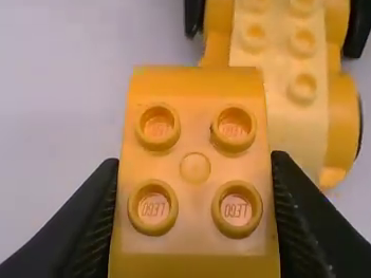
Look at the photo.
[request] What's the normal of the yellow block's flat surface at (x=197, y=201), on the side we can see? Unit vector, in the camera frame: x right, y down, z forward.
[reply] x=-0.02, y=-0.33, z=-0.95
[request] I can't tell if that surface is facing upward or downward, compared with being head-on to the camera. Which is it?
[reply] Up.
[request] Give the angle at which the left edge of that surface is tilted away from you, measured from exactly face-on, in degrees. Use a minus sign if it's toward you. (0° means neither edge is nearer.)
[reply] 0
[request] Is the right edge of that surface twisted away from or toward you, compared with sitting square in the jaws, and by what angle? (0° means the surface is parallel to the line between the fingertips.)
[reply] 0°.
